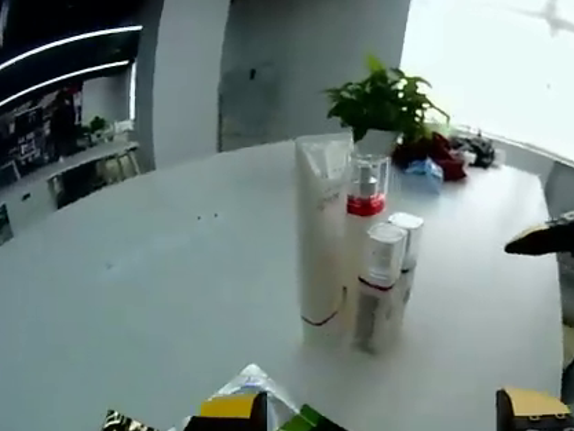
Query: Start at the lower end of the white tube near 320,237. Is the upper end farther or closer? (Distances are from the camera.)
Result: closer
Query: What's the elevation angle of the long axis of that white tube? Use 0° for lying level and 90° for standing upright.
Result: 89°
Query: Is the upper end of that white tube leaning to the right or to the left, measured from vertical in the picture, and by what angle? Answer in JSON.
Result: {"direction": "right", "degrees": 1}
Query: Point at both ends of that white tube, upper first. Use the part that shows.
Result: 324,133 and 320,342
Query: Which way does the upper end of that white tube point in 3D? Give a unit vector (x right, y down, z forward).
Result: [-0.03, -0.93, -0.37]
